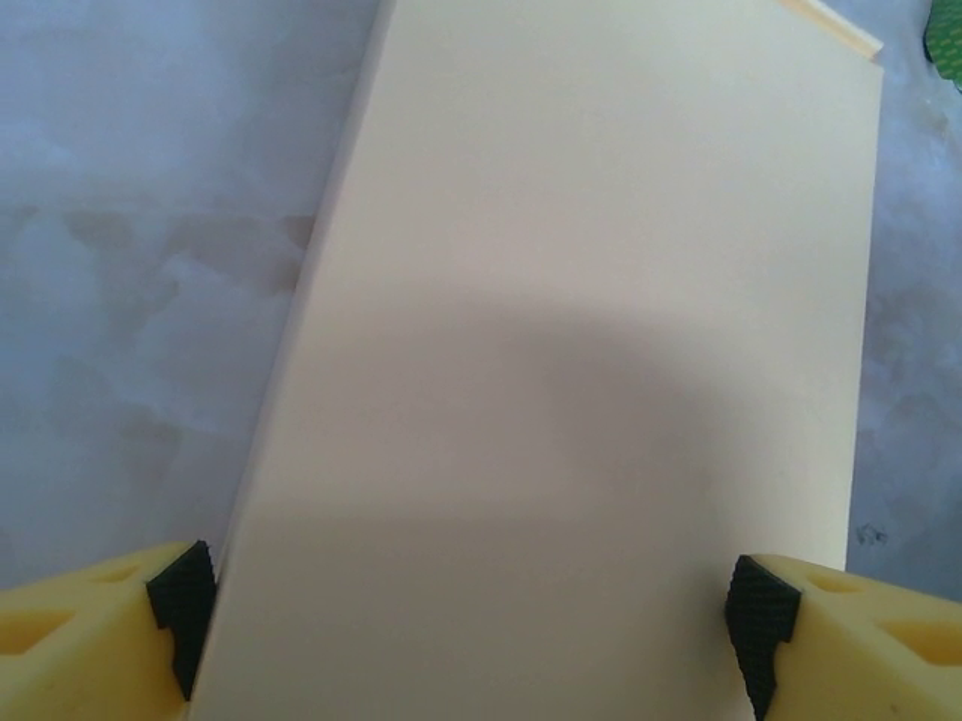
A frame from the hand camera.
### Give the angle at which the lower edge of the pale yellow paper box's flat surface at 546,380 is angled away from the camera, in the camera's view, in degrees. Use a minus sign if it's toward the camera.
-7

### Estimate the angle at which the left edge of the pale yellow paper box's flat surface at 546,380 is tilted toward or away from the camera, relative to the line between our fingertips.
toward by 18 degrees

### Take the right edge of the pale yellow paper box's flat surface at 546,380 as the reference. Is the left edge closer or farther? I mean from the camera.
closer

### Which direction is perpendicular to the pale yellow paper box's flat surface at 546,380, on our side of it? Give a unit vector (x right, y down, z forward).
[0.31, -0.14, -0.94]

